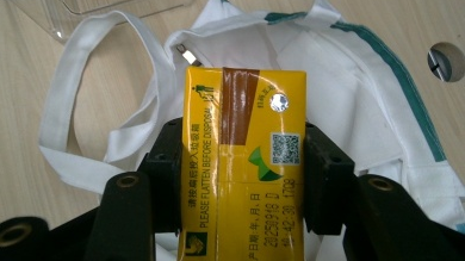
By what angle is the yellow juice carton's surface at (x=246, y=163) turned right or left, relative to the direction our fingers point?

Right by 3°

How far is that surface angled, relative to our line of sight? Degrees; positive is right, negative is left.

11

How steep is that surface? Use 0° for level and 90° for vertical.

4°

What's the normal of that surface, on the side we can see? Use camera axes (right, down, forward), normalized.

x=0.14, y=-0.05, z=-0.99

